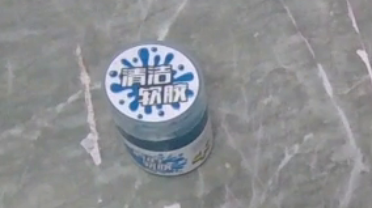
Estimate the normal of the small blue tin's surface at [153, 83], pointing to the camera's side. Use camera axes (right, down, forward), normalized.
x=-0.09, y=-0.54, z=-0.84

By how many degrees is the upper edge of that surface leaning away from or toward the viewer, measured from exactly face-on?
away from the viewer by 35°

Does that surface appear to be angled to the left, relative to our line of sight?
yes

